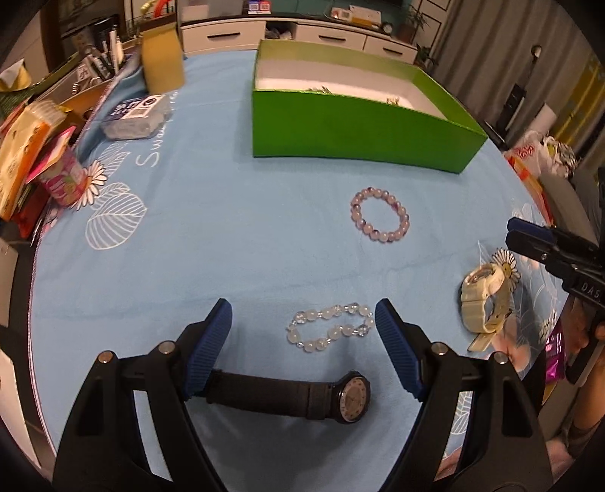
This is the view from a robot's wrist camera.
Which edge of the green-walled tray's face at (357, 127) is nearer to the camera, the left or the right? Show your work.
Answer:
Normal (right, down, forward): (0.12, 0.90, -0.43)
Result: left
